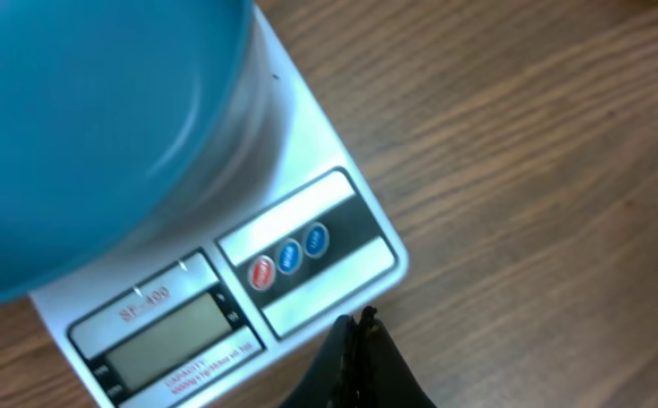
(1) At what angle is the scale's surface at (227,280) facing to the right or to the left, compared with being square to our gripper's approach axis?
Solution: Right by 7°.
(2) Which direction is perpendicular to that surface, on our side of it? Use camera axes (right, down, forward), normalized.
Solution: x=0.02, y=-0.01, z=-1.00
